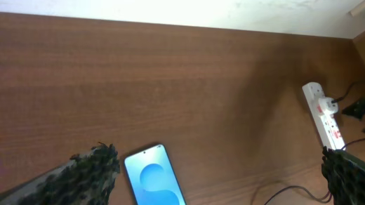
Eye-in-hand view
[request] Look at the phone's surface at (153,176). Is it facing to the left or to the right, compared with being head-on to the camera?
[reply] right
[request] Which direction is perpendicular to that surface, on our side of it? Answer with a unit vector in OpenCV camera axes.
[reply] x=0.28, y=-0.32, z=-0.91
